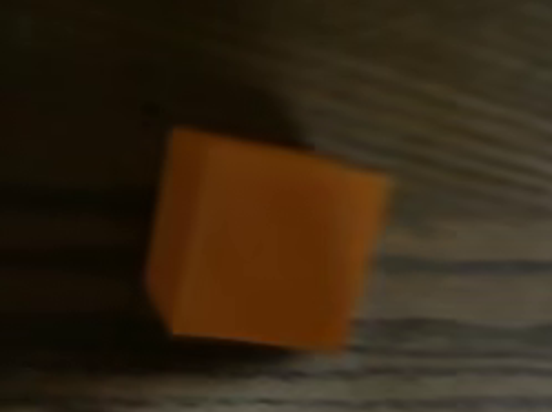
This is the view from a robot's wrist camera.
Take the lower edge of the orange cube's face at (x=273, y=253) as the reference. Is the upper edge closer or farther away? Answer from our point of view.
Closer
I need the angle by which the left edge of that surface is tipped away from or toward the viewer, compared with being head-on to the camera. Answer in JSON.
{"direction": "toward", "degrees": 19}
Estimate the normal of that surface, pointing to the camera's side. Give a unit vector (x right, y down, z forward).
[0.32, 0.18, -0.93]
